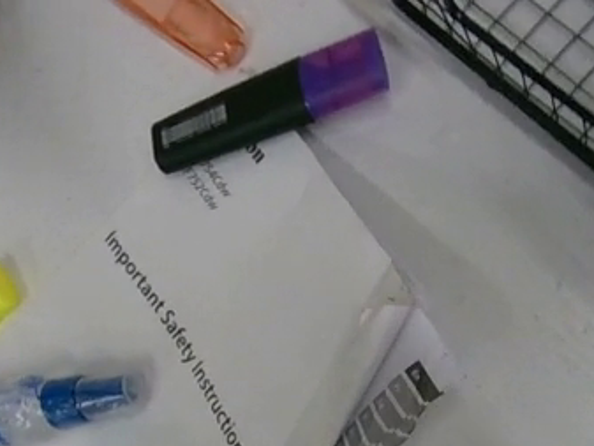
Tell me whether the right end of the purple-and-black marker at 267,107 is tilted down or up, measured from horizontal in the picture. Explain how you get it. Ends: right 384,59; left 152,154
Result: up
